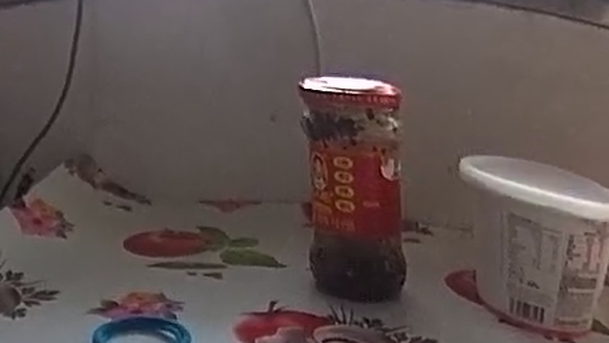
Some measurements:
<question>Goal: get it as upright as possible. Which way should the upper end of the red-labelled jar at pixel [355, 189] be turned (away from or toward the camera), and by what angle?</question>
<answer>turn it toward the camera by 1 degree</answer>
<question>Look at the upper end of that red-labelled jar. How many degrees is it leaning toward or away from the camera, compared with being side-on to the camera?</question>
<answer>toward by 13 degrees</answer>
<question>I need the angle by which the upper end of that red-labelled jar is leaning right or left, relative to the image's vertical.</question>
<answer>left by 3 degrees</answer>
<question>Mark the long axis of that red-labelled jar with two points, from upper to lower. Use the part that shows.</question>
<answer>[344, 76] and [358, 301]</answer>
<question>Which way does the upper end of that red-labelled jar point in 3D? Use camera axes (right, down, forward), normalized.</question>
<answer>(-0.03, -0.98, -0.21)</answer>
